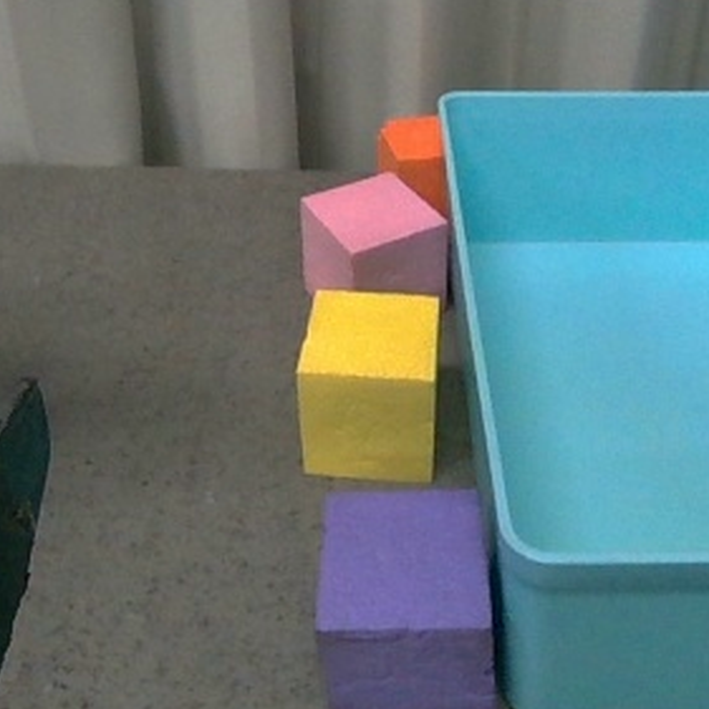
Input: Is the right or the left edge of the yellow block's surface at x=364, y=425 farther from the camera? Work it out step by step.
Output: Normal (right, down, forward): [-0.12, 0.66, -0.74]
Result: left
